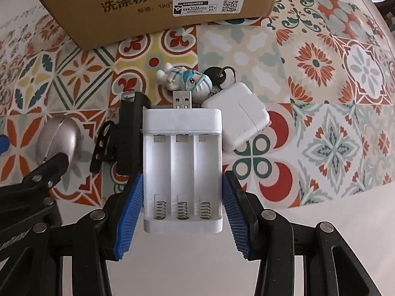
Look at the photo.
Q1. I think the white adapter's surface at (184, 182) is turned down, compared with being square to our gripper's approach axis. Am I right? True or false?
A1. False.

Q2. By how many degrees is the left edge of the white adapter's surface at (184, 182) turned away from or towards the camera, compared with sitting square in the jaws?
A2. 2° away from the camera.

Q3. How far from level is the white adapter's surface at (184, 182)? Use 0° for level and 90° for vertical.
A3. 5°.

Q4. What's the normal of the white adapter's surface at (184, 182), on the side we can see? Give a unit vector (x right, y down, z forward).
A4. (0.04, -0.10, -0.99)

